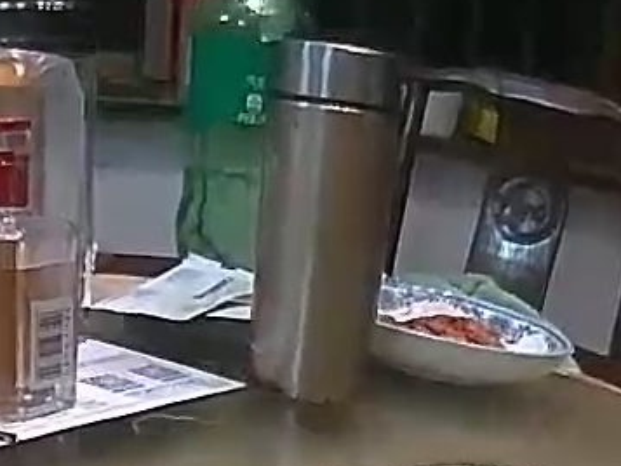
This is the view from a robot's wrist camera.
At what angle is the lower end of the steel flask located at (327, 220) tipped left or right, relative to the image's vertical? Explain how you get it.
Ends: lower (306, 406); upper (342, 36)
Result: 6° left
